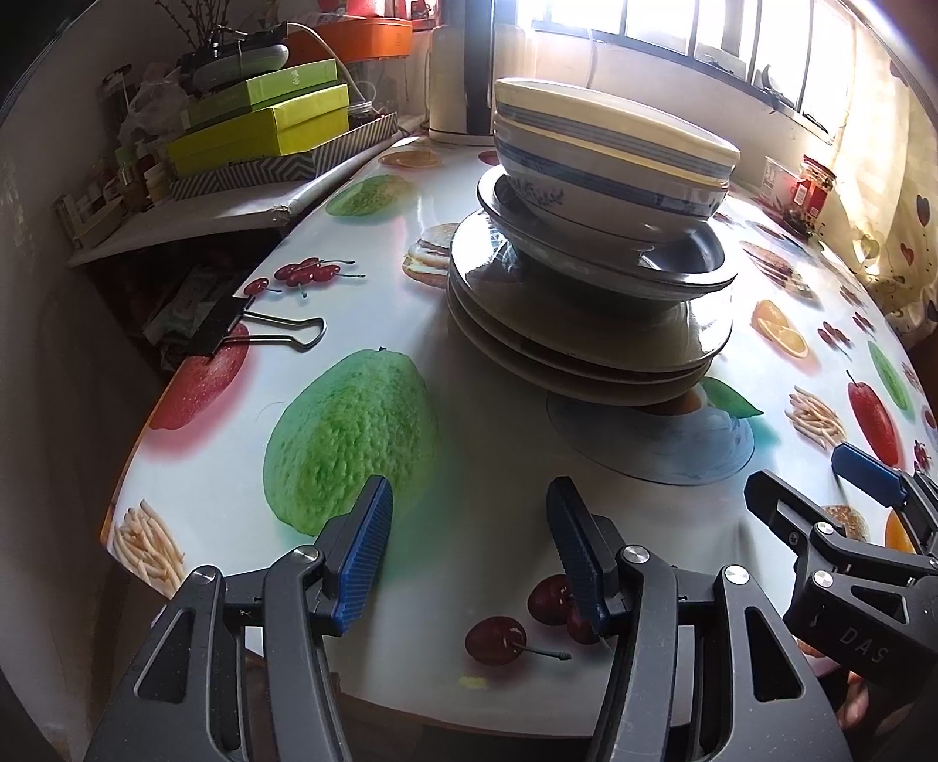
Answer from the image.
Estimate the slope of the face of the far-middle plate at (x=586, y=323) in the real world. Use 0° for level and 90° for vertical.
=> 1 deg
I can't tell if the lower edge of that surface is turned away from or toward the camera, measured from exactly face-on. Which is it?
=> toward
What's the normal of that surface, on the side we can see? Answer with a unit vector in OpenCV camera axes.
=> x=0.03, y=-0.61, z=-0.79
